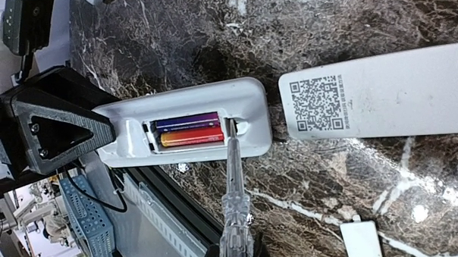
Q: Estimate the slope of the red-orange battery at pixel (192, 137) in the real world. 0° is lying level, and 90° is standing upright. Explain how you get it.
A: Ends: left (161, 141); right (223, 132)
Axis, right to left (right, down, forward): (-0.97, 0.14, 0.22)
Up: (-0.68, 0.27, -0.68)
Result: 34°
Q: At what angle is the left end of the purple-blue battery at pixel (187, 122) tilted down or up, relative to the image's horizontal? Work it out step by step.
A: Ends: left (156, 126); right (219, 118)
Result: down by 7°
